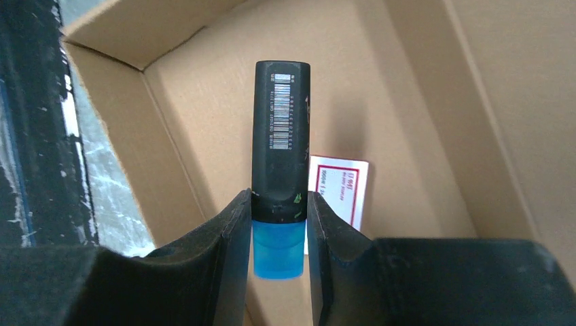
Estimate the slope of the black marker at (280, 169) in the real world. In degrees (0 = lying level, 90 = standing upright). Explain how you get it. Ends: lower (279, 278); upper (282, 61)
Axis, upper to lower (right, down, forward): [-0.01, 1.00, 0.09]
Up: [-0.18, 0.11, -0.98]
Result: 1 deg.
